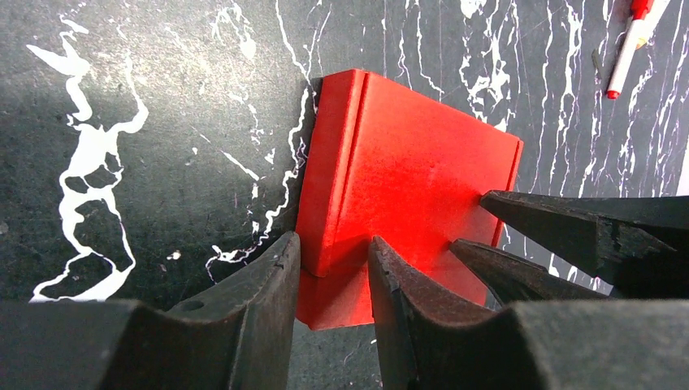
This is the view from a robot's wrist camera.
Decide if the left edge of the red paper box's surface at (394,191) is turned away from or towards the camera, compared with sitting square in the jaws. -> Towards.
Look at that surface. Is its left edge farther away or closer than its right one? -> Closer.
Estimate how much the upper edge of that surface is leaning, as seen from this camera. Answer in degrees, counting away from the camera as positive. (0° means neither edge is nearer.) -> -14
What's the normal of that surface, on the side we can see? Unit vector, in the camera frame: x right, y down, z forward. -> [0.58, 0.18, -0.79]
